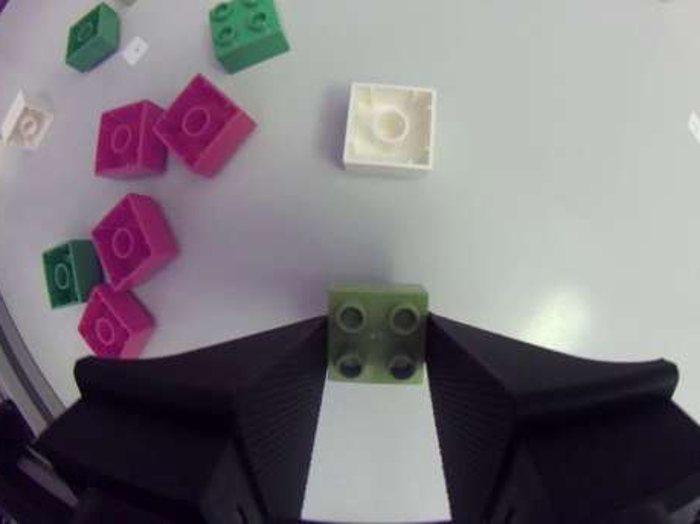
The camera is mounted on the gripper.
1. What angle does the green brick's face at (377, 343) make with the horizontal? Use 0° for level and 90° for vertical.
3 deg
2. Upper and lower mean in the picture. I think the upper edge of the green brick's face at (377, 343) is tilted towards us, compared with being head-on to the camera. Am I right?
yes
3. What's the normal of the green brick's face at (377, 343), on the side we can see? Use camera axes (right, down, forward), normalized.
[-0.09, 0.12, -0.99]
